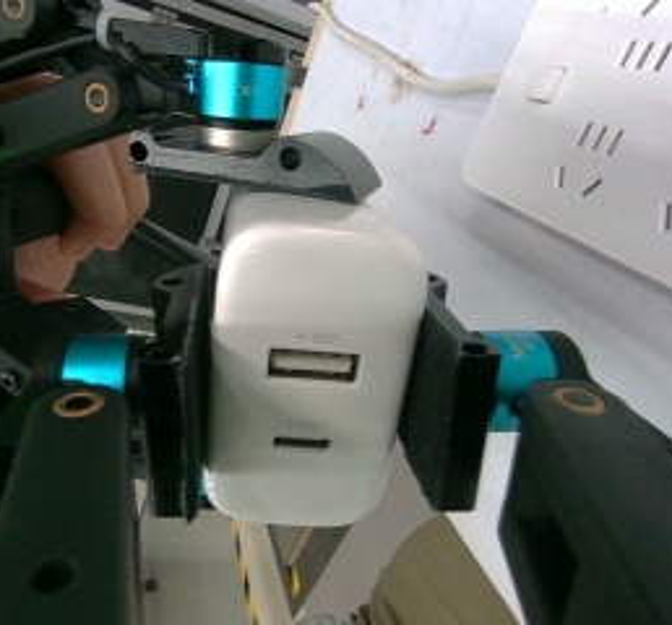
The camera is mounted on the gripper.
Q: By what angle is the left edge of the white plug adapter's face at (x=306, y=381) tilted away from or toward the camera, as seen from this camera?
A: Toward the camera by 6 degrees.
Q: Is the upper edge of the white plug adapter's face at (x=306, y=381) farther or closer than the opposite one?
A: Closer.
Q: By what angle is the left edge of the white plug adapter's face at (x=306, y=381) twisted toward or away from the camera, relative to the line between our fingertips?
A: Away from the camera by 1 degree.
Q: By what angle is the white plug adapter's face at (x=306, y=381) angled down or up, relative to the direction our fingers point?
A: 0 degrees.
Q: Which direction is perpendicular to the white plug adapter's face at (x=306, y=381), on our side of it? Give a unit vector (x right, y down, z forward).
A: (0.15, 0.32, -0.94)
